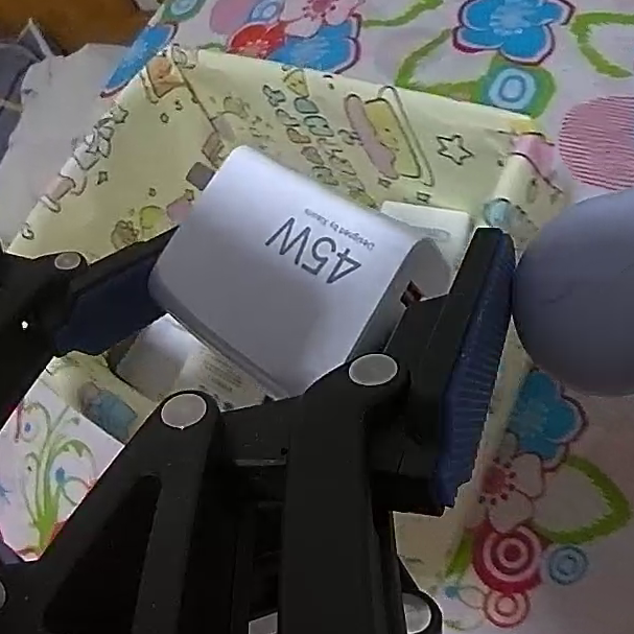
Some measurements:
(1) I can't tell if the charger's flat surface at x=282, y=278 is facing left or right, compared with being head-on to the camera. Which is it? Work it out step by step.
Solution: Normal (right, down, forward): (-0.40, -0.32, -0.86)
Result: left
